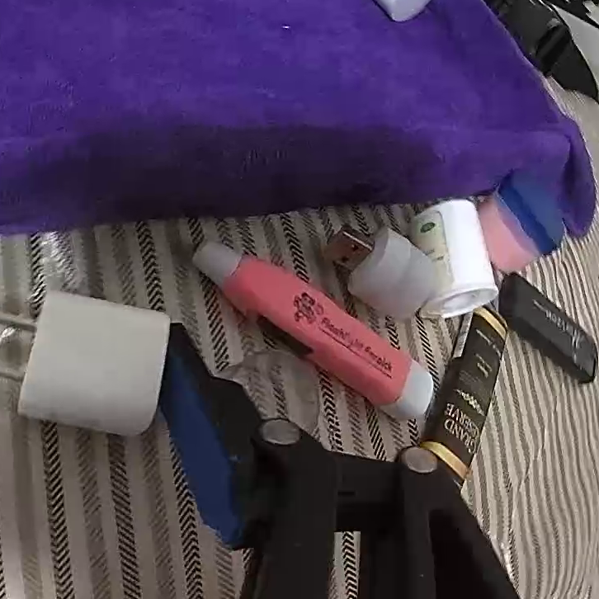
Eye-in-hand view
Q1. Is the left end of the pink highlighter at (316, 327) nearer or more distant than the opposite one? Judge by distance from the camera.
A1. Nearer

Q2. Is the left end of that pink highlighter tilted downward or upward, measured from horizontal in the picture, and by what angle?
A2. 35° upward

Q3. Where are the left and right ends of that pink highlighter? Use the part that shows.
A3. (198, 247) and (429, 408)

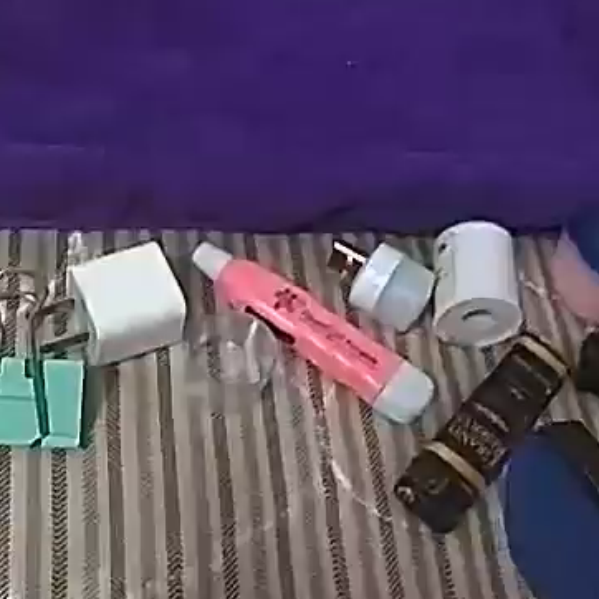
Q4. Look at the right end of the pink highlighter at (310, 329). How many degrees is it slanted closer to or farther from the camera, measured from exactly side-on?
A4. 6° closer to the camera

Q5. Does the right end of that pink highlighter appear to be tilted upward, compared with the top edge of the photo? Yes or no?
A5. No

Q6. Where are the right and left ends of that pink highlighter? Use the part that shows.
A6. (426, 410) and (195, 248)

